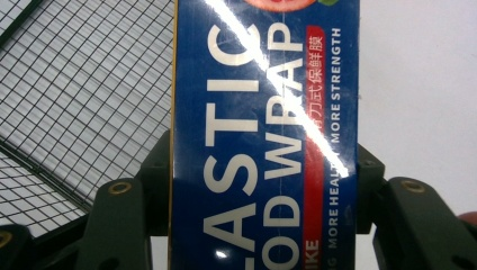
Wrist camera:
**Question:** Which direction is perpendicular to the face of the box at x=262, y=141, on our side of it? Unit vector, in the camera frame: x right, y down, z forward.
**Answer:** [0.00, -0.02, -1.00]

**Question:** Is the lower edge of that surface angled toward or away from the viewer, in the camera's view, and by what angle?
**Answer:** 0 degrees

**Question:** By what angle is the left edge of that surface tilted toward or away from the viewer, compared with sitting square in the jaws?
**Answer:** 1 degree away

